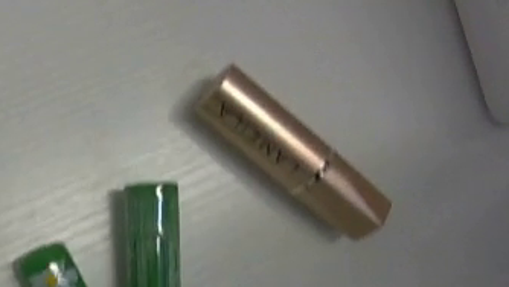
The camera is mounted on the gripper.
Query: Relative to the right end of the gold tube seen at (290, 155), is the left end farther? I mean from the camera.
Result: No.
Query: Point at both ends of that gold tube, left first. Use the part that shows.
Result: (209, 84) and (376, 229)
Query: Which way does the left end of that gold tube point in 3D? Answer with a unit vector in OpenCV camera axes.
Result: (-0.72, -0.64, -0.27)
